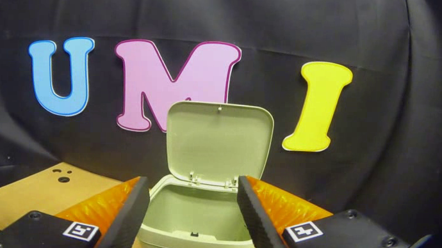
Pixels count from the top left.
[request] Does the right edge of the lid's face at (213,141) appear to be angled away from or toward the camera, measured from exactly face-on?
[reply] Toward the camera
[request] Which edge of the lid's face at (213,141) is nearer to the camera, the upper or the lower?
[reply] The upper edge
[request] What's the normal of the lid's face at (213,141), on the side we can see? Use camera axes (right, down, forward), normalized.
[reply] x=-0.15, y=0.36, z=-0.92
